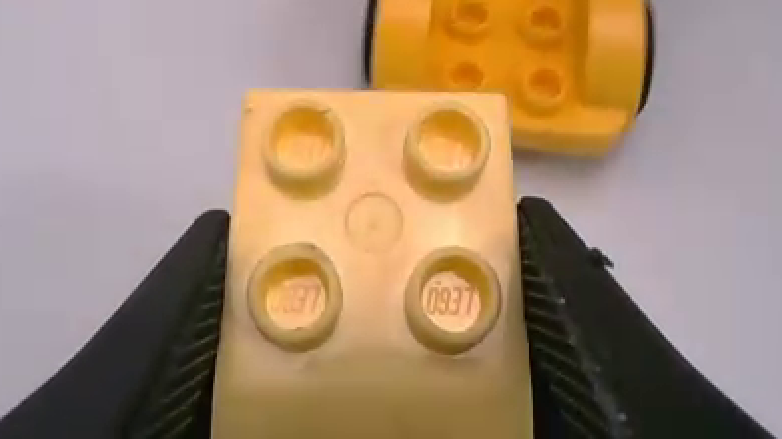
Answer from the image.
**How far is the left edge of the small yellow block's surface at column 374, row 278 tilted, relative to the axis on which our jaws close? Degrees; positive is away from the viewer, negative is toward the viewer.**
0

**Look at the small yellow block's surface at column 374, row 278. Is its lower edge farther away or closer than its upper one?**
closer

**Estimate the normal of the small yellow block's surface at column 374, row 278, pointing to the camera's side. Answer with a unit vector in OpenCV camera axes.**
[0.01, -0.29, -0.96]

